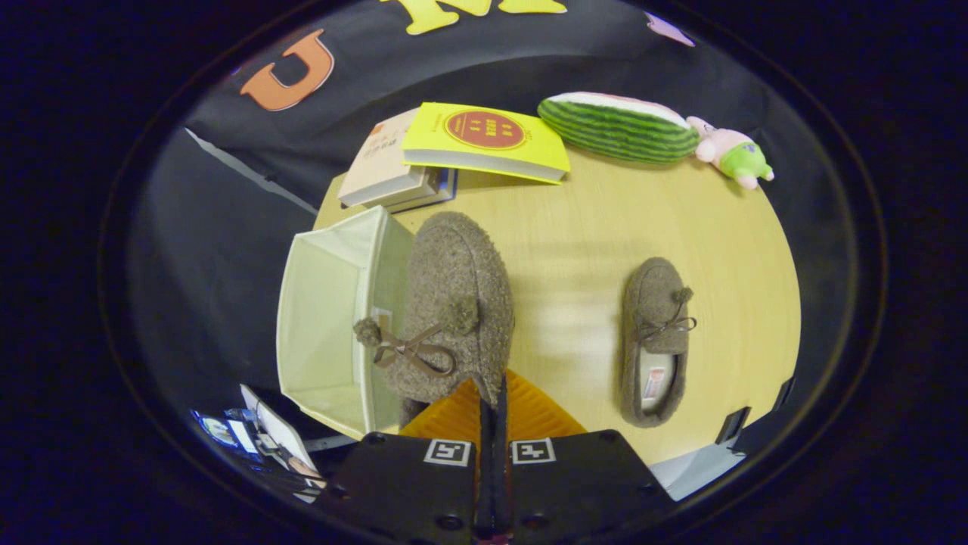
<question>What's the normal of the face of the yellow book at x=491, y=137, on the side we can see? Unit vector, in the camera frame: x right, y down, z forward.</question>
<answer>[0.20, -0.26, -0.94]</answer>
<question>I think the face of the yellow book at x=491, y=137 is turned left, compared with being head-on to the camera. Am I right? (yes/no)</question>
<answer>No.</answer>
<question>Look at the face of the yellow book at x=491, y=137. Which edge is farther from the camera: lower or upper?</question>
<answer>The upper edge.</answer>
